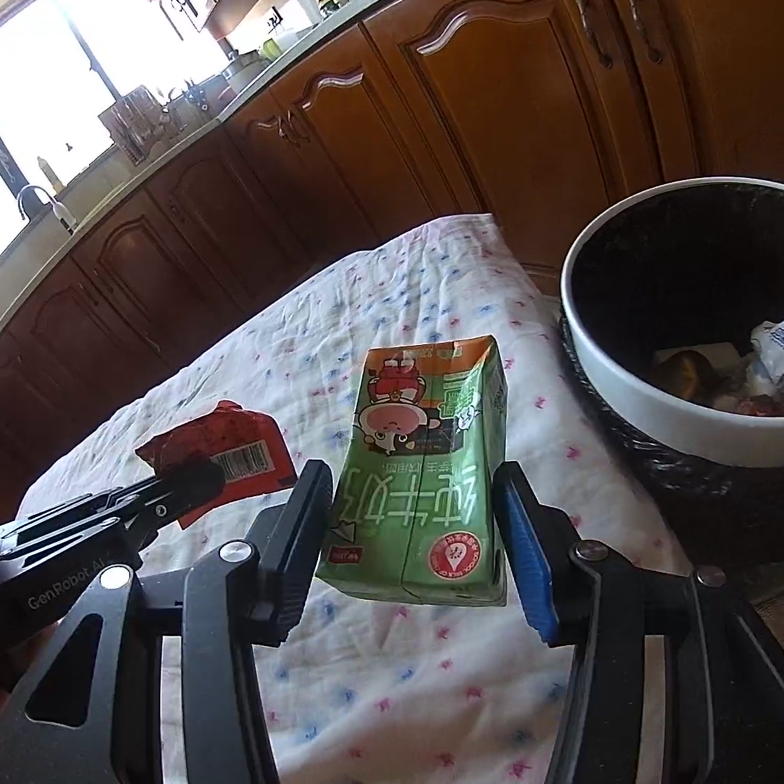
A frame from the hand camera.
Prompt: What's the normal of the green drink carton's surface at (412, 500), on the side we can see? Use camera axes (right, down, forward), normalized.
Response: (-0.31, -0.62, -0.72)

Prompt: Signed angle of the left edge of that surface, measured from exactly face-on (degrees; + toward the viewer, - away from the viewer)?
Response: -17

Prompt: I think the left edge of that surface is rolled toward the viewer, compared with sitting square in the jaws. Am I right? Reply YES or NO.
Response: NO

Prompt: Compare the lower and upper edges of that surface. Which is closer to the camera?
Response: Lower

